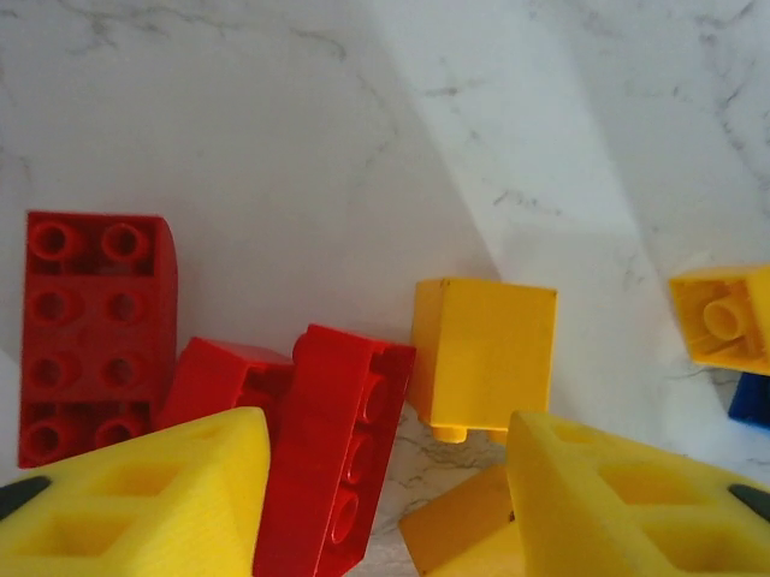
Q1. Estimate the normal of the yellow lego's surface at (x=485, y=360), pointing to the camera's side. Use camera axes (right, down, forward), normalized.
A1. [0.15, -0.04, -0.99]

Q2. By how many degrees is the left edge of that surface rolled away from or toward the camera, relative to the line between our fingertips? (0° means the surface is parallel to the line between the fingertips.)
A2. toward by 9 degrees

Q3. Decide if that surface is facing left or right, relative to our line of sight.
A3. right

